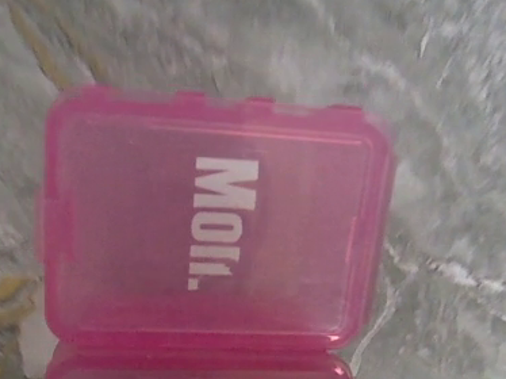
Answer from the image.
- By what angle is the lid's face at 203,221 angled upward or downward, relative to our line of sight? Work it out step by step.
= Normal (right, down, forward): x=0.27, y=0.06, z=-0.96
Result: down by 7 degrees
